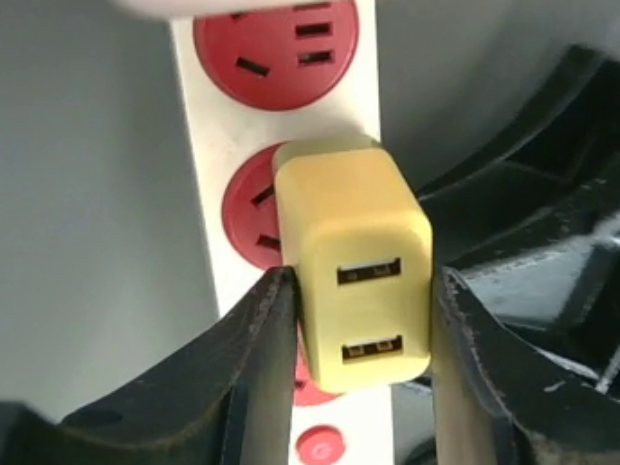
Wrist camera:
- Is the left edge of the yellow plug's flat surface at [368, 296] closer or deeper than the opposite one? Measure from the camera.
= Closer.
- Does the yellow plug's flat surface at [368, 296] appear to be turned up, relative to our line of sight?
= No.
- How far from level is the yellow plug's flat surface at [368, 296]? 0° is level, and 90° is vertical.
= 10 degrees.
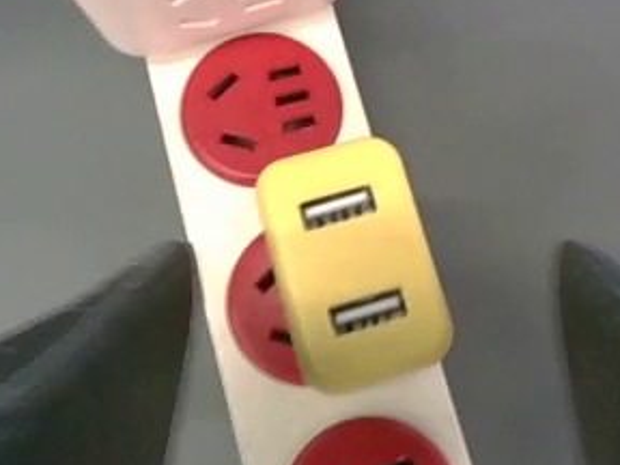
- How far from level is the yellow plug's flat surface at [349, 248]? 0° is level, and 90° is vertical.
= 4 degrees.
